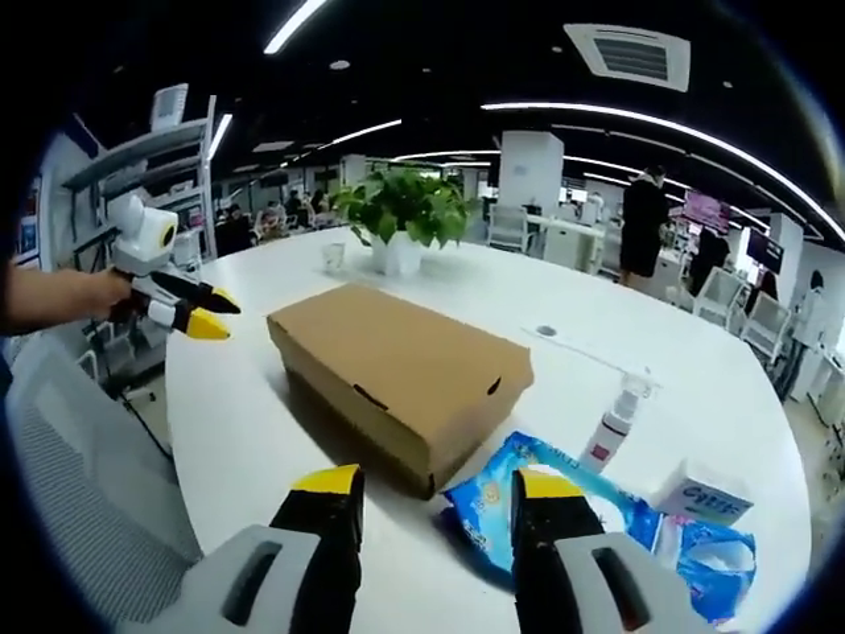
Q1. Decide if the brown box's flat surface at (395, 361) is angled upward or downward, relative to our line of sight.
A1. up

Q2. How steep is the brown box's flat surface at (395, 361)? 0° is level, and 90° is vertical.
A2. 1 degree

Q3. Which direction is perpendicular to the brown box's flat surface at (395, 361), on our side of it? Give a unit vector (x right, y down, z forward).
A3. x=0.00, y=-0.89, z=-0.45

